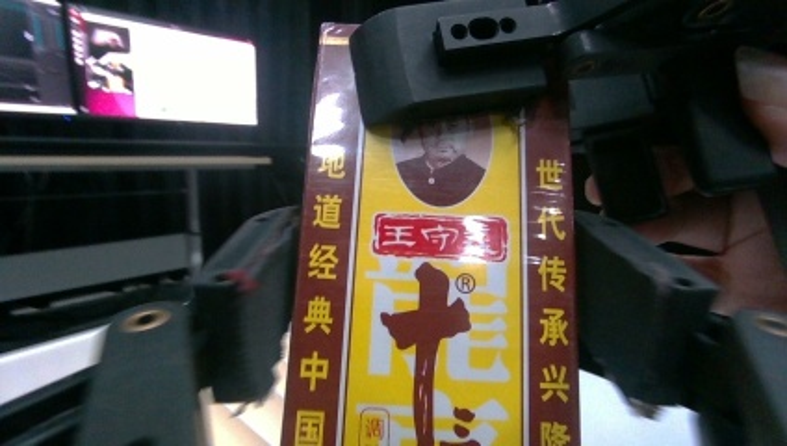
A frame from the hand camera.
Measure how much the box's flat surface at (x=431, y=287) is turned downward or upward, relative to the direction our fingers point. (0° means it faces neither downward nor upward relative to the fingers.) 31 degrees up.
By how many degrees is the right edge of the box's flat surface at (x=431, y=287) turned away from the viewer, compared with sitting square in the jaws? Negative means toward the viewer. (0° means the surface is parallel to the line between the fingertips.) -1
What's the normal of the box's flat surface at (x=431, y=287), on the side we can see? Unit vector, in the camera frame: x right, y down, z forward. x=-0.01, y=-0.24, z=-0.97
